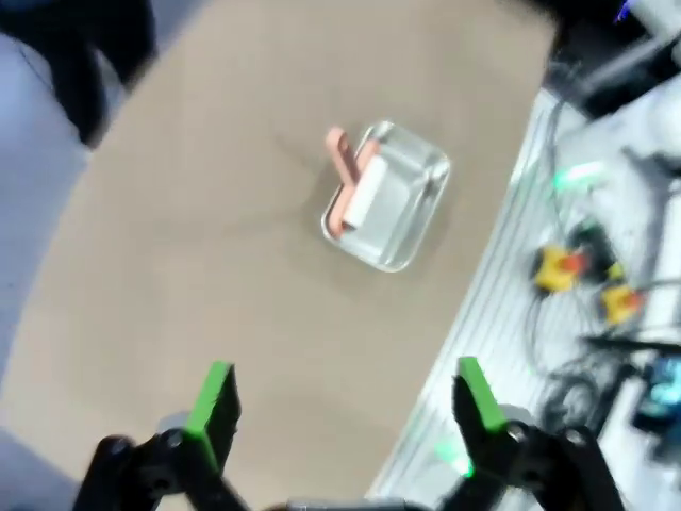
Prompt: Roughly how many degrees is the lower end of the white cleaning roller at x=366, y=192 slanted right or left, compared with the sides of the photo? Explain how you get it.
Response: Ends: lower x=349, y=226; upper x=382, y=157
Result: left by 25°

